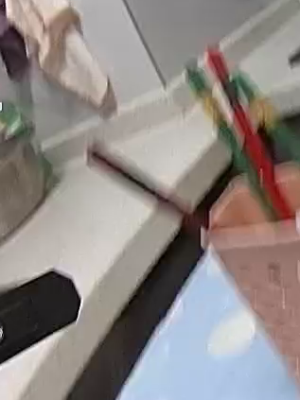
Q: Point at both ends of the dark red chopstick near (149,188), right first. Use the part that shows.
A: (209,229) and (89,147)
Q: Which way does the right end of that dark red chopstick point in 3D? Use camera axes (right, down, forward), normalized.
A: [0.81, 0.53, 0.24]
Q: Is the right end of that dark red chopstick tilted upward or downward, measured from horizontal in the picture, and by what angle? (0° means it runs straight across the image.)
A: 34 deg down
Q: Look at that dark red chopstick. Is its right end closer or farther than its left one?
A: farther
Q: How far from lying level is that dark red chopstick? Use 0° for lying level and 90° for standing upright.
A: 66 deg
